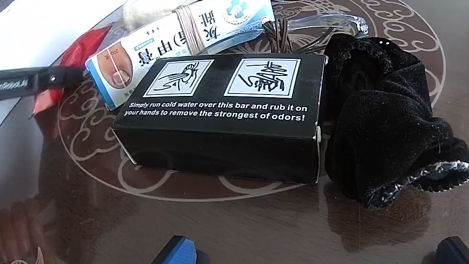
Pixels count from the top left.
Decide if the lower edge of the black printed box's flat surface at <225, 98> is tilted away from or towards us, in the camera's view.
towards
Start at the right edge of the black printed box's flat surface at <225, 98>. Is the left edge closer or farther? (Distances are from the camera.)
farther
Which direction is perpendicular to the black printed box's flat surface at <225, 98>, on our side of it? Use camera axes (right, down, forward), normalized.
[-0.23, -0.63, -0.74]
